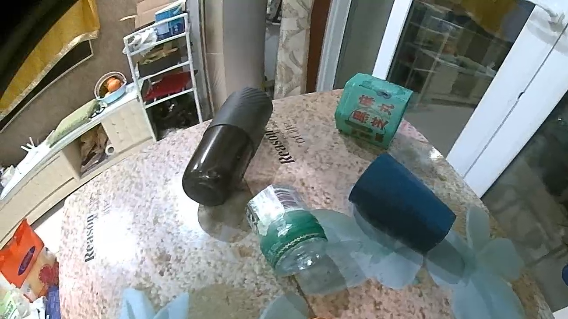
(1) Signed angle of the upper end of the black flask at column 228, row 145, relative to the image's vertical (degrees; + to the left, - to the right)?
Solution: -25
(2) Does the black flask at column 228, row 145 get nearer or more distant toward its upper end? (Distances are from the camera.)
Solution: more distant
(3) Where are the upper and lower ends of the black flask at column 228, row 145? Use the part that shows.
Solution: column 258, row 88 and column 203, row 205
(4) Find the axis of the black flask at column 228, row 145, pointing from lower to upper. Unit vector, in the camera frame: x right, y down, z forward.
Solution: x=0.23, y=-0.77, z=0.60
